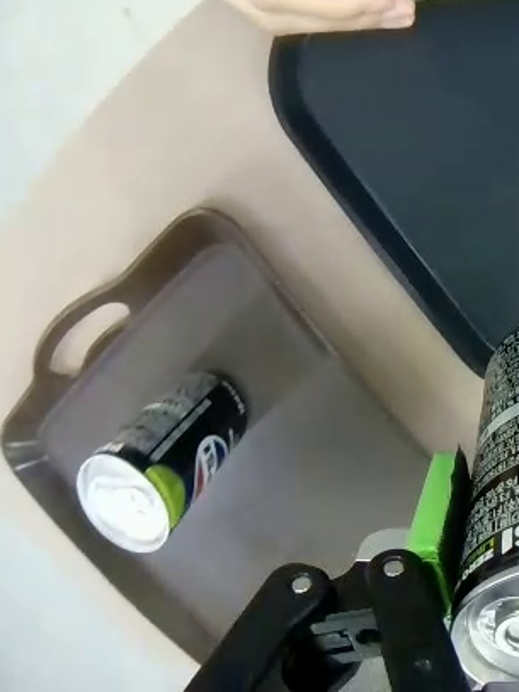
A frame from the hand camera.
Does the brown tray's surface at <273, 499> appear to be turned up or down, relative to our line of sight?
down
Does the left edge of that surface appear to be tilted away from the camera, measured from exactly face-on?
yes
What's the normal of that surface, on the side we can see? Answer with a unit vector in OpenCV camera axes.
x=-0.36, y=0.34, z=-0.87
